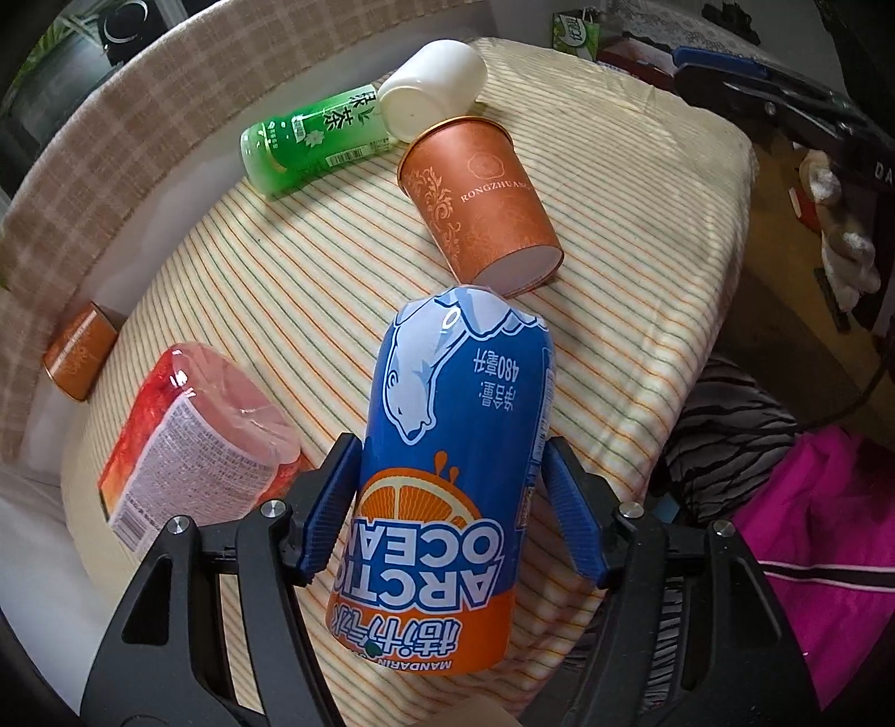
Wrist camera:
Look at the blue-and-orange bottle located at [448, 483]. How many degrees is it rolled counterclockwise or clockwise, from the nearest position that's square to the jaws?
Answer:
CW by 12 degrees
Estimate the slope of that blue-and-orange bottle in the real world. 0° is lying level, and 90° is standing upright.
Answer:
1 degree
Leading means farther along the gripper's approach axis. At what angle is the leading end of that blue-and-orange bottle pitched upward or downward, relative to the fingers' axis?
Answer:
up by 55 degrees
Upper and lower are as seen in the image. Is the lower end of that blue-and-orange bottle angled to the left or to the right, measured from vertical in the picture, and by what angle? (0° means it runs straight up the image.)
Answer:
left by 11 degrees
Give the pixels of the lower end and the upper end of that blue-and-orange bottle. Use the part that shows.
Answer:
[410, 672] and [481, 288]
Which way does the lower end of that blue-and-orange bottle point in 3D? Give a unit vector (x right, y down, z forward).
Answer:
(-0.18, 0.94, -0.30)
